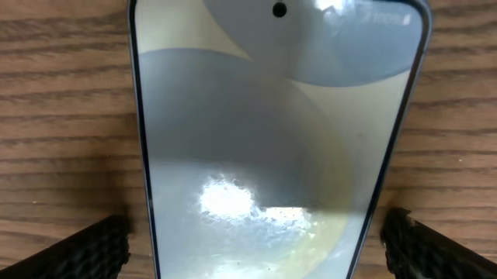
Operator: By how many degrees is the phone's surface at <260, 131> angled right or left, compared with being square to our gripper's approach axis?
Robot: Left by 2°
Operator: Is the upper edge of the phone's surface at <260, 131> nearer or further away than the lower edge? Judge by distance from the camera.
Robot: Nearer
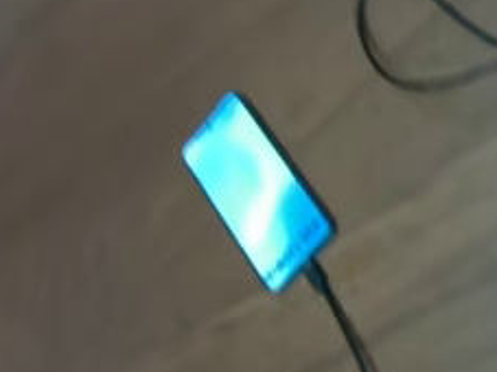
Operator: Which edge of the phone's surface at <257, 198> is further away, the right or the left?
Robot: The left edge
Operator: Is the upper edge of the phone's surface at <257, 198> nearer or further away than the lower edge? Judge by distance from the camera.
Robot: Further away
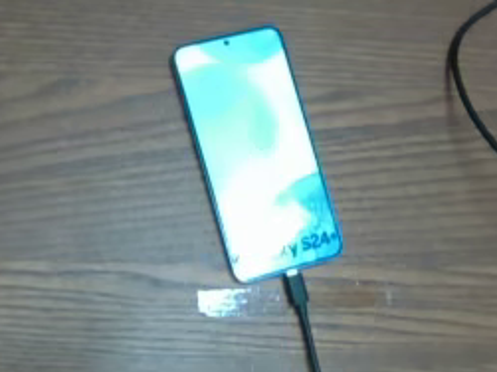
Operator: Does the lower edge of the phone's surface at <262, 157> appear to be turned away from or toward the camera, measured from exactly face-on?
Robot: Toward the camera
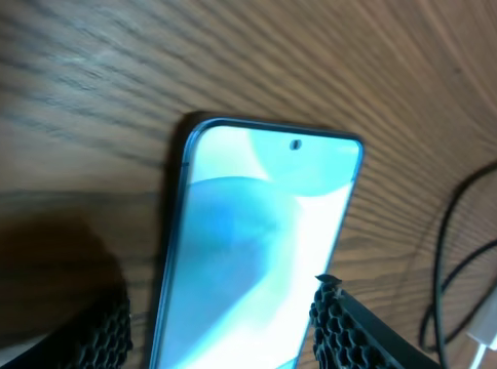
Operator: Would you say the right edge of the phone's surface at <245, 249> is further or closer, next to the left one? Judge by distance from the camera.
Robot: Further
